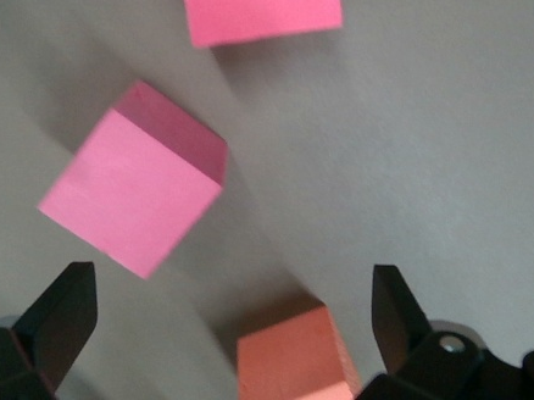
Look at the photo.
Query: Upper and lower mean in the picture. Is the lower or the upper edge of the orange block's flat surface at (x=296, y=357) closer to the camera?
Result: the lower edge
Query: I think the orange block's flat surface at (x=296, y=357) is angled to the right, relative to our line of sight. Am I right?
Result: no
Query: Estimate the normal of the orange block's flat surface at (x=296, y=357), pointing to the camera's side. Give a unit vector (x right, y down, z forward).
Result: [-0.45, -0.77, -0.44]
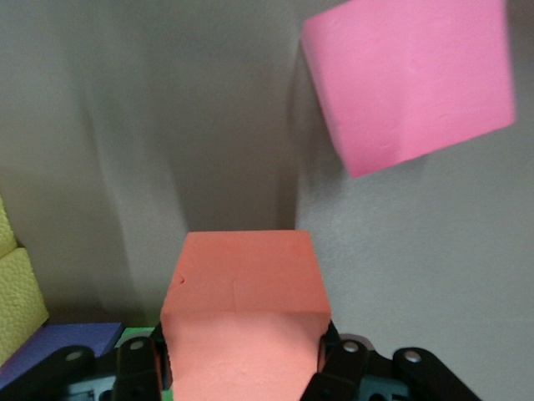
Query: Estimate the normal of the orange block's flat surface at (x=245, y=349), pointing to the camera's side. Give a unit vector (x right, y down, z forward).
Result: [0.02, 0.33, -0.95]
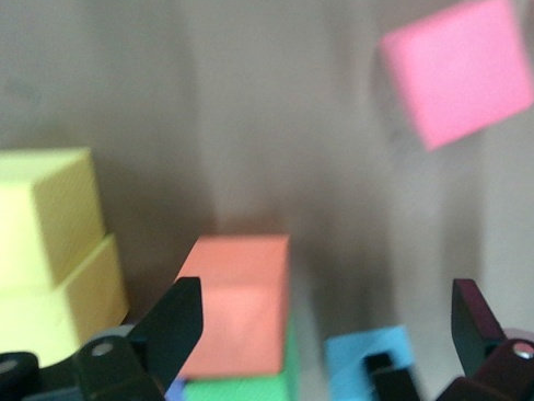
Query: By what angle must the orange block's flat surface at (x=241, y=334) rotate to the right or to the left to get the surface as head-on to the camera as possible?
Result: turn it 5 degrees to the right
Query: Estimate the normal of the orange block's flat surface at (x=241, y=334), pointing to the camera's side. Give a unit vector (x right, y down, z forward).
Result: [-0.05, 0.25, -0.97]
